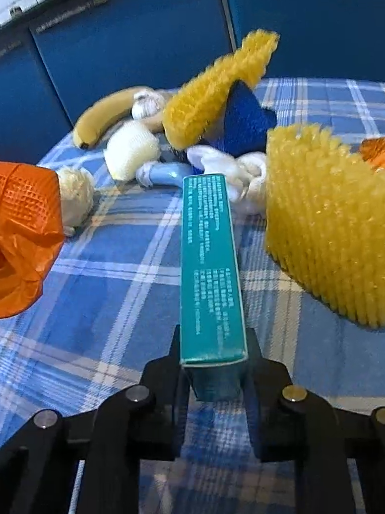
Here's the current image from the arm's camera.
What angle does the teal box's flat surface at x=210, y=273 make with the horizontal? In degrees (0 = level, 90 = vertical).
8°
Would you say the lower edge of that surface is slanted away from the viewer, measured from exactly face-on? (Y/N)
N
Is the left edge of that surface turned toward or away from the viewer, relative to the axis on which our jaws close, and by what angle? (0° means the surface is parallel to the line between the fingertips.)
away from the viewer by 4°
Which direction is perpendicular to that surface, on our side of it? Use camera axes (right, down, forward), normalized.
(-0.13, -0.62, -0.78)
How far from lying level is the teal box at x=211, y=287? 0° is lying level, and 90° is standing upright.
4°
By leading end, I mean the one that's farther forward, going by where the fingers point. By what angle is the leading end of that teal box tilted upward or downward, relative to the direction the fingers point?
upward by 39°
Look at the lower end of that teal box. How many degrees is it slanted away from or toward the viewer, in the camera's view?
toward the viewer by 36°
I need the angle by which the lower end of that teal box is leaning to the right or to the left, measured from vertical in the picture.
to the right by 4°
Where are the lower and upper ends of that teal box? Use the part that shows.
x=218, y=400 and x=204, y=174
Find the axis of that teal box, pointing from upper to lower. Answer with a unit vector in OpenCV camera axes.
(0.01, 0.80, -0.60)
